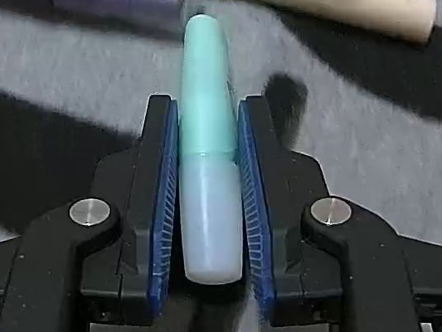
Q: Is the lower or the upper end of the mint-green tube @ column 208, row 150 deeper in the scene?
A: the upper end
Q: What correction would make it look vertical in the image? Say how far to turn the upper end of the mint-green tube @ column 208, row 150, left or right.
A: turn it 3° right
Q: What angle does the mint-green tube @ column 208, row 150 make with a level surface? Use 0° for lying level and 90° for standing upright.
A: 13°
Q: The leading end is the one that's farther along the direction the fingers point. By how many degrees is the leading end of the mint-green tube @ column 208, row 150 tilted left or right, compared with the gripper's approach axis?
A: 2° left
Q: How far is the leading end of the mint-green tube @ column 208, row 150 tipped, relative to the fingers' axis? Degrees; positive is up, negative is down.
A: 22
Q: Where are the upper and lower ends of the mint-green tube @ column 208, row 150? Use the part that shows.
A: column 201, row 14 and column 215, row 286
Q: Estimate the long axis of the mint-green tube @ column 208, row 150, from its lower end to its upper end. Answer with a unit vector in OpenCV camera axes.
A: x=-0.06, y=-0.83, z=0.55
